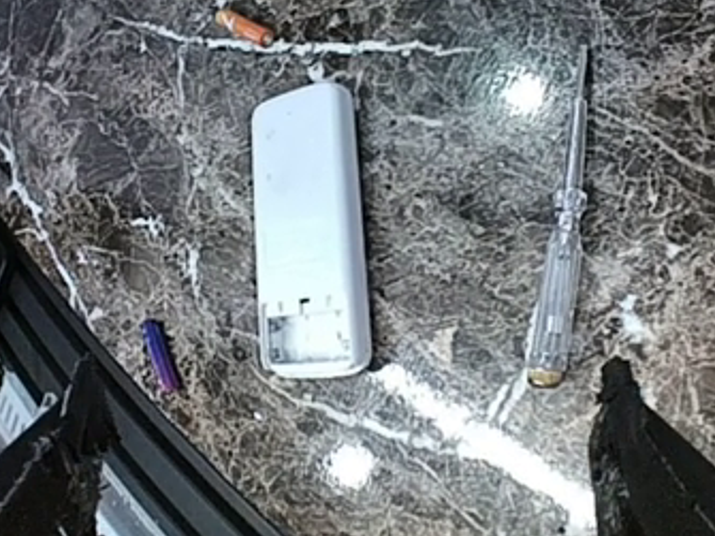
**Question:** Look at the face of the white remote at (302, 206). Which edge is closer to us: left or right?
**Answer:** Right.

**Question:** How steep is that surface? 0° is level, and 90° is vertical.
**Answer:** 1 degree.

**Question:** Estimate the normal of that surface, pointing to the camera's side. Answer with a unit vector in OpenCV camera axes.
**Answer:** (-0.55, -0.06, -0.83)

